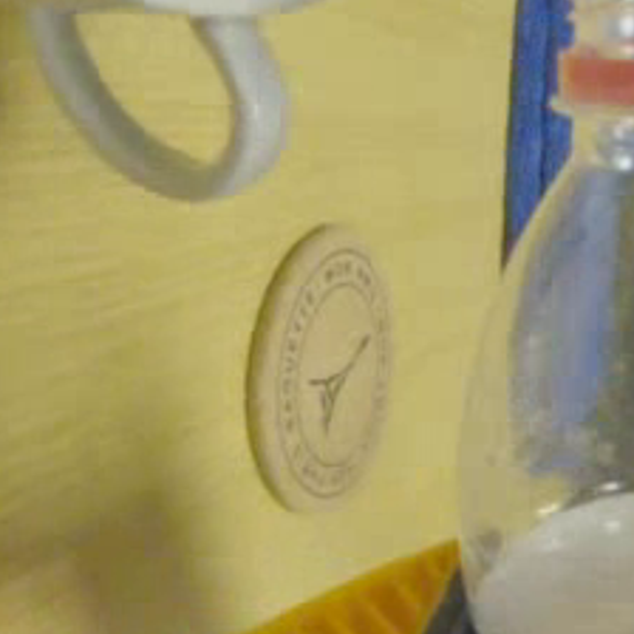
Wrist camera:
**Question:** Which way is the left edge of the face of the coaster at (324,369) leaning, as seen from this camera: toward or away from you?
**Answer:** toward me

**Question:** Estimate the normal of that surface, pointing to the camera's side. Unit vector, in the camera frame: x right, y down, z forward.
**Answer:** (0.88, 0.06, -0.48)

